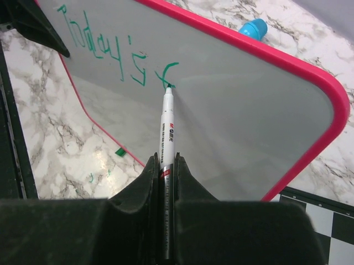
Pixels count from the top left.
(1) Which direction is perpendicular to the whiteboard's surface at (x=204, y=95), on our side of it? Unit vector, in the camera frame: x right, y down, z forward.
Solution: [-0.68, 0.55, -0.47]
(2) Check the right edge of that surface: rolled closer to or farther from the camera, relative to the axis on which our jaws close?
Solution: closer
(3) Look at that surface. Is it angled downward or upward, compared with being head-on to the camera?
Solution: down
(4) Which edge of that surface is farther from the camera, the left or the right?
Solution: left
